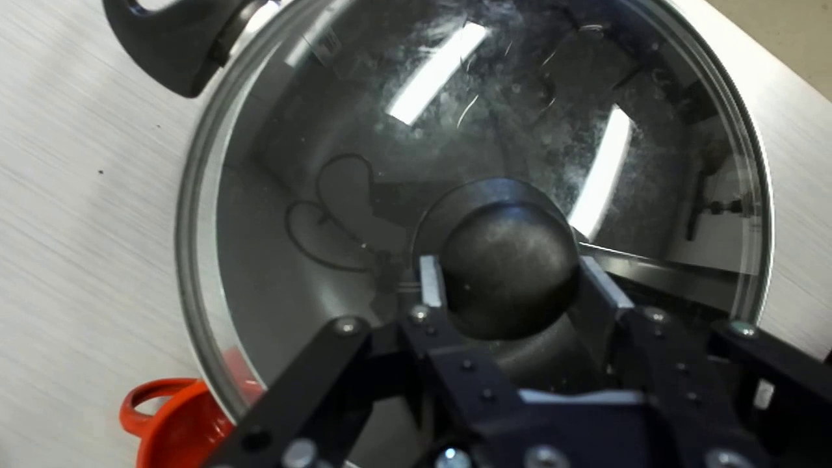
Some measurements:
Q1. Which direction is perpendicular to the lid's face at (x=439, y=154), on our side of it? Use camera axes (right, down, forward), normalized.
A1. (0.10, 0.07, -0.99)

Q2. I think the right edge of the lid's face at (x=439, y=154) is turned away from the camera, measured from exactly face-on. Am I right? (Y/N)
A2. Y

